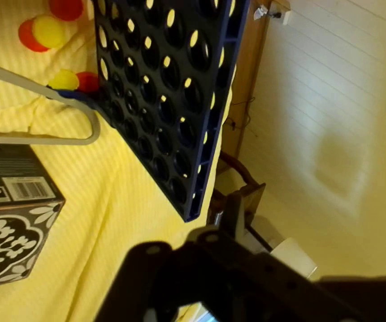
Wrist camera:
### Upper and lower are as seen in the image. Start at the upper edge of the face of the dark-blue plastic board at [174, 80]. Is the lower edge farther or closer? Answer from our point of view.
Farther

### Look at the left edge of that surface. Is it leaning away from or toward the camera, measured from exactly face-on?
Away

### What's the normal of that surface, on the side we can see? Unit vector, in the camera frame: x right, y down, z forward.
x=-0.85, y=0.27, z=-0.46

